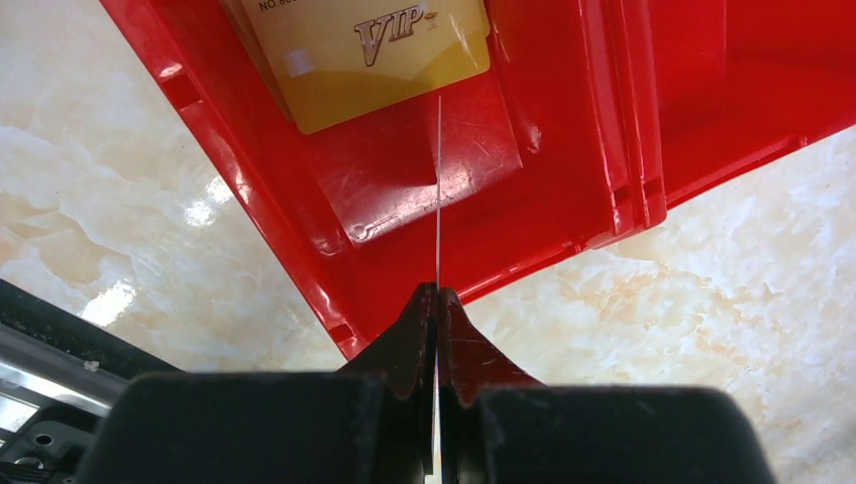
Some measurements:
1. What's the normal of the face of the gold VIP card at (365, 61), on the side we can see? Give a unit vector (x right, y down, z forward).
x=0.24, y=0.51, z=-0.83
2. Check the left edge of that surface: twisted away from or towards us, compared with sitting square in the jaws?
towards
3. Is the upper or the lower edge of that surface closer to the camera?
upper
